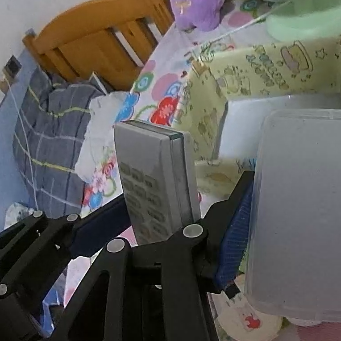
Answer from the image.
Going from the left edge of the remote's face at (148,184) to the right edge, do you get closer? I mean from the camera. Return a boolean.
true
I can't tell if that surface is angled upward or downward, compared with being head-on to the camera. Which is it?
down
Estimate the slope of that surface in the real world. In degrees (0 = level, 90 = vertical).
43 degrees
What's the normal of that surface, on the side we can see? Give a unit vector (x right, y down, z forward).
x=-0.73, y=0.30, z=-0.62
